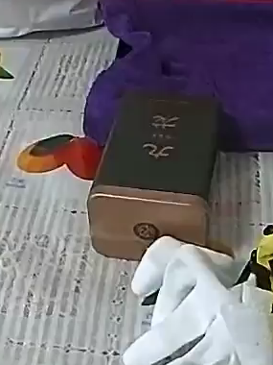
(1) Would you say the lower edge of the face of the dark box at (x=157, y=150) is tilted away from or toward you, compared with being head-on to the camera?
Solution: Toward.
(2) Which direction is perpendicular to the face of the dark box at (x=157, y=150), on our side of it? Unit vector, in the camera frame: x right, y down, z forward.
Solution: [-0.02, -0.71, -0.70]
